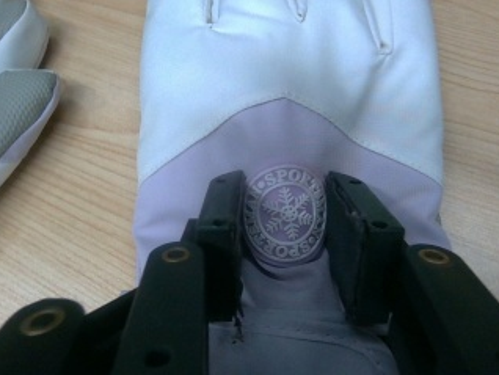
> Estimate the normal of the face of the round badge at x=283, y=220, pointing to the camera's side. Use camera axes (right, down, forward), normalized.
[-0.03, -0.18, -0.98]
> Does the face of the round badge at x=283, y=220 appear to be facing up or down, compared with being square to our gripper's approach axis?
up
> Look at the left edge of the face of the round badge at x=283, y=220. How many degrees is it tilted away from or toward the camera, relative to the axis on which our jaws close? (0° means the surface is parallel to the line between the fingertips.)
2° away
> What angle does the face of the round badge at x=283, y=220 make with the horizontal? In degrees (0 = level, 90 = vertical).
10°
